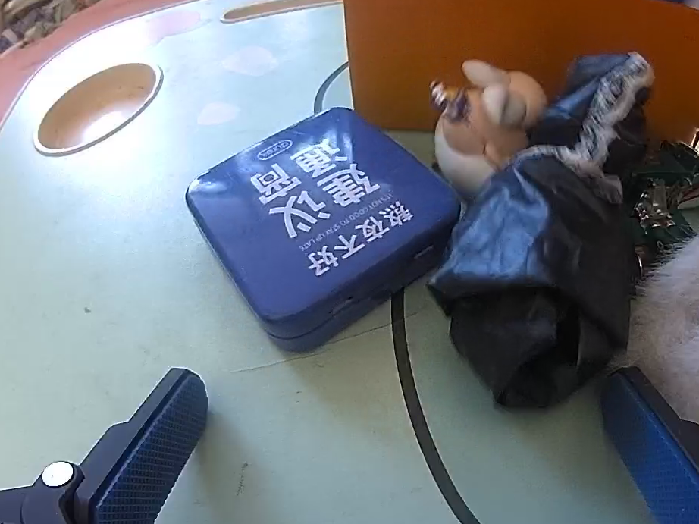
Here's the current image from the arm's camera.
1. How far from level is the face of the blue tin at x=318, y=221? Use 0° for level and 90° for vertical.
6 degrees
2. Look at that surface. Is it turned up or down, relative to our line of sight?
up
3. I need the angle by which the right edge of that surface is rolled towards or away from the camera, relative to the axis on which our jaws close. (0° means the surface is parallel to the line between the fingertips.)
towards by 4 degrees
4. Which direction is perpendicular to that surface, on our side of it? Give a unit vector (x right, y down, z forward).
x=-0.15, y=-0.53, z=-0.83
